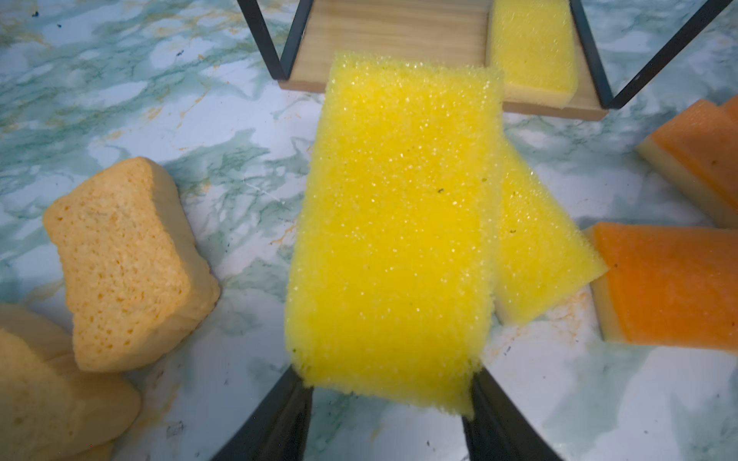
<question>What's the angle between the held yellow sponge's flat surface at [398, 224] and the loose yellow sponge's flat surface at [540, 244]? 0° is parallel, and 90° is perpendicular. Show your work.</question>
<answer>Normal (right, down, forward): [-0.04, -0.19, -0.98]
Other normal: [-0.04, -0.35, -0.94]
Result: 9°</answer>
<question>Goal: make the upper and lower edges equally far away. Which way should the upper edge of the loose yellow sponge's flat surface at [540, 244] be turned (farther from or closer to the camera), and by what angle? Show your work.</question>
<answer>Normal (right, down, forward): [-0.04, -0.35, -0.94]
Result: turn it 21° closer to the camera</answer>
